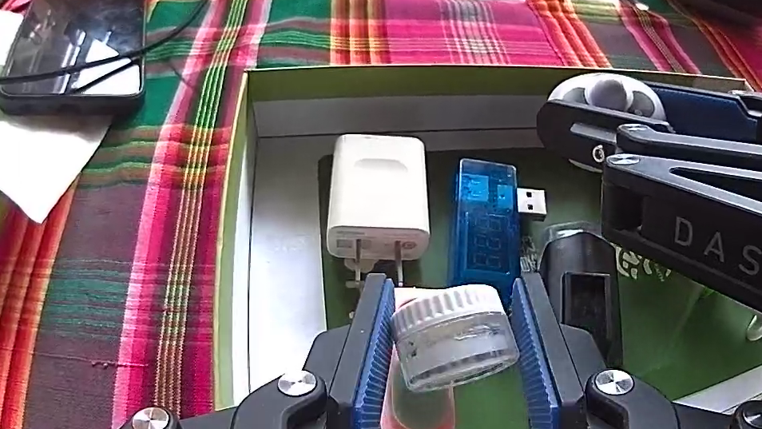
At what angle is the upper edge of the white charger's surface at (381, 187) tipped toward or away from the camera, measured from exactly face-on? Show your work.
Normal (right, down, forward): (0.06, -0.55, -0.83)
Result: Away from the camera by 37 deg

